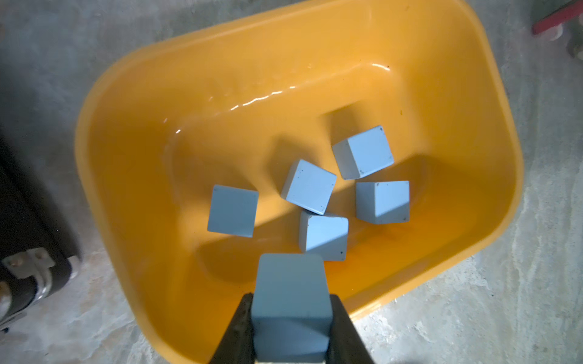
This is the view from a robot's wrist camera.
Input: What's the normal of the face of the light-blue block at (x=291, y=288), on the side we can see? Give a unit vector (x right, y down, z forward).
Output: (-0.04, -0.91, -0.40)
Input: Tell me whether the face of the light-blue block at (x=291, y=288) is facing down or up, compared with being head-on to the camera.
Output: Up
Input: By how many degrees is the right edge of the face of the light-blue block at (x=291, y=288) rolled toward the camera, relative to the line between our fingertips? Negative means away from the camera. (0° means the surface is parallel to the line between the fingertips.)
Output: 2
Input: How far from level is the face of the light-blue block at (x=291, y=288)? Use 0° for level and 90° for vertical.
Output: 66°
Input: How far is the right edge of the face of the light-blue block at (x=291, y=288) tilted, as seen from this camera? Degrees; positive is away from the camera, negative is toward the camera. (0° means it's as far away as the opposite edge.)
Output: -3
